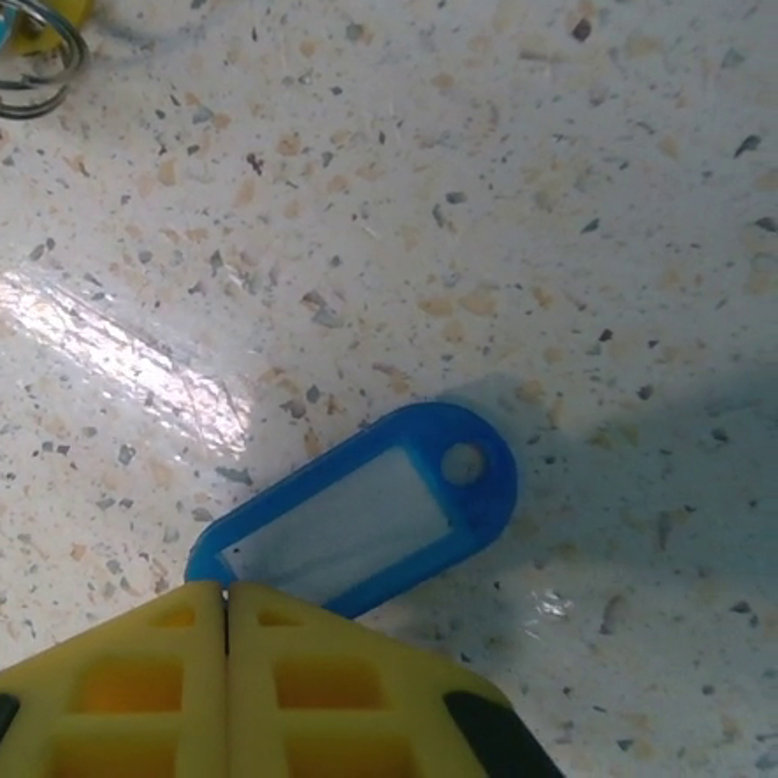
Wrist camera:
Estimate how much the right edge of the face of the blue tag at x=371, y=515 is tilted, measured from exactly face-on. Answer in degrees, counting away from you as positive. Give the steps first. Normal (right, down, forward): [0.07, 0.14, -0.99]
Result: 3
